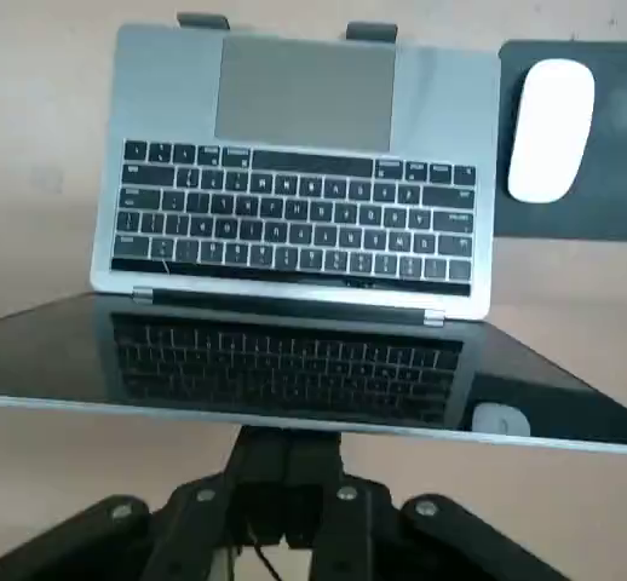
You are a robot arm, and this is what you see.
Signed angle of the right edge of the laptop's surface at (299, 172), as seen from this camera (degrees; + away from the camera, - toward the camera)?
-3
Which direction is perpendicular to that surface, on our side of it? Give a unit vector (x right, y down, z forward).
[-0.02, -0.04, -1.00]
